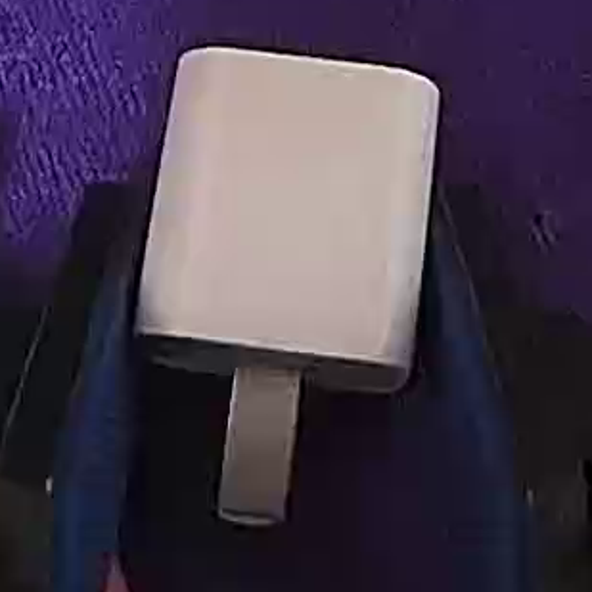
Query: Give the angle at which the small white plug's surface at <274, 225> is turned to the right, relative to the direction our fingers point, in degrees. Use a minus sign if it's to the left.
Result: 5
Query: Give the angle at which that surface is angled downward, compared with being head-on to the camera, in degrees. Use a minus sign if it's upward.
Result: -10
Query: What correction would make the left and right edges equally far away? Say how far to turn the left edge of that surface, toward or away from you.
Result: Turn it 4° away from me.
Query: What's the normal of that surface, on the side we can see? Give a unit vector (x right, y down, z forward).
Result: [0.09, -0.12, -0.99]
